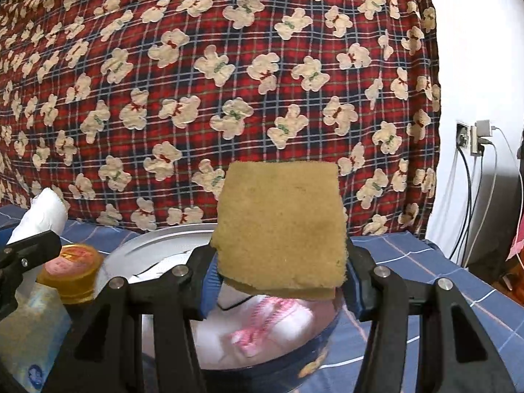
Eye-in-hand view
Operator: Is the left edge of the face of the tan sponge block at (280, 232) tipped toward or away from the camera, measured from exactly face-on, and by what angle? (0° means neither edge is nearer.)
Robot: Away by 7°
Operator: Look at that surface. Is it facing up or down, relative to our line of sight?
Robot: Up
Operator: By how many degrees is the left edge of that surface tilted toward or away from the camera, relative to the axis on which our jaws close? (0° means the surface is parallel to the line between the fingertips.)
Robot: Away by 6°
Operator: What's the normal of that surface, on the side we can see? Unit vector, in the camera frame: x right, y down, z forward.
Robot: [-0.17, -0.54, -0.83]
